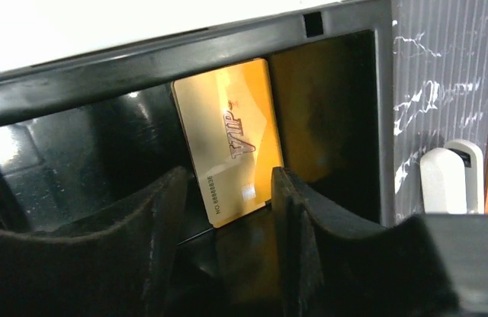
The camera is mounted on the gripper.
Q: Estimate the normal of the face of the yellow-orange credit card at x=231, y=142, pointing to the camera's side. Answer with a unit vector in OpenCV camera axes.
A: [0.42, 0.33, -0.84]
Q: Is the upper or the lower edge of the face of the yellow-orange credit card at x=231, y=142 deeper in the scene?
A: the lower edge
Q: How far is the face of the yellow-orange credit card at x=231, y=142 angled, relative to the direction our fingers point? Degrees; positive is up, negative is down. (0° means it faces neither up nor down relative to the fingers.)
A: 33
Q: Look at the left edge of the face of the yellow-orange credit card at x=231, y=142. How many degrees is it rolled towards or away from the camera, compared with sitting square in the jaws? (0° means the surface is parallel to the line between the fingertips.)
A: towards the camera by 24°
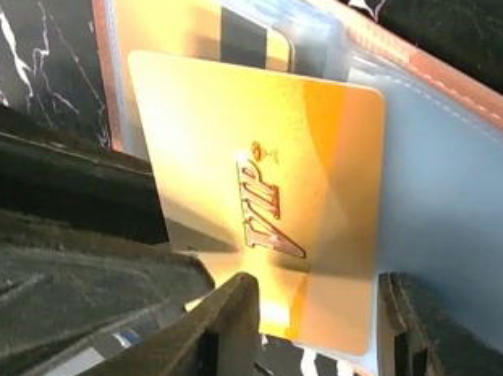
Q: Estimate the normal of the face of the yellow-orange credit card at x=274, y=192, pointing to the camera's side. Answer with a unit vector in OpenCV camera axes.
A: [-0.39, 0.58, -0.71]
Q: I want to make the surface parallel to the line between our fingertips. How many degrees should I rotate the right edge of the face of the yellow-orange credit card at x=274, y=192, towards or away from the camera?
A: turn it away from the camera by 17°
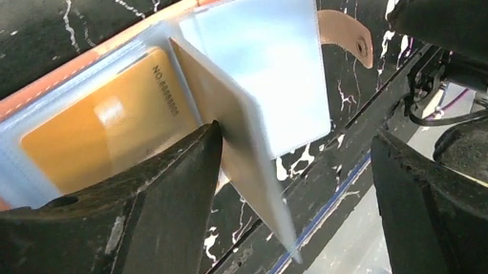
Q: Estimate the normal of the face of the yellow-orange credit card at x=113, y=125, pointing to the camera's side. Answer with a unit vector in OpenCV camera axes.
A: [0.70, 0.37, -0.61]
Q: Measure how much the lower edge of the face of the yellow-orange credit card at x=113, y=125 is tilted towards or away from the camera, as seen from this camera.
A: away from the camera by 24°
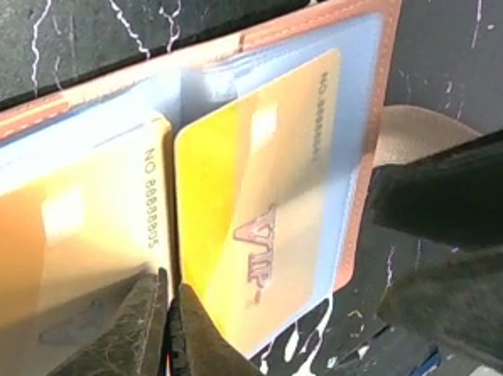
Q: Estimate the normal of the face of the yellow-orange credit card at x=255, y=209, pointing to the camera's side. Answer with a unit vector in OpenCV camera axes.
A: [0.76, 0.38, -0.53]
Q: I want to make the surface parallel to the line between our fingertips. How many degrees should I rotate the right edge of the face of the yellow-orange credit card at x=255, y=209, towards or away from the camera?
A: turn it towards the camera by 44°
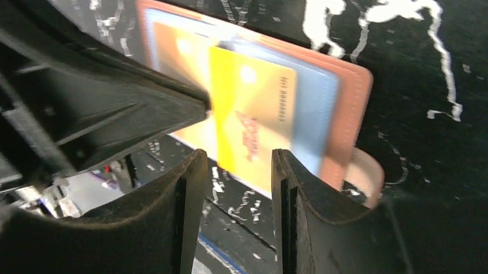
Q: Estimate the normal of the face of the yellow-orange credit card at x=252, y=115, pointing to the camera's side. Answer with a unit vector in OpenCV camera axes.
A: [-0.61, 0.47, -0.64]
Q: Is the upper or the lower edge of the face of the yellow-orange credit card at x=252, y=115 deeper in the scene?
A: the lower edge
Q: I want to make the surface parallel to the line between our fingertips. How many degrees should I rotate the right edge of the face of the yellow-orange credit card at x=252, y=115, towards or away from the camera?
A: turn it away from the camera by 37°
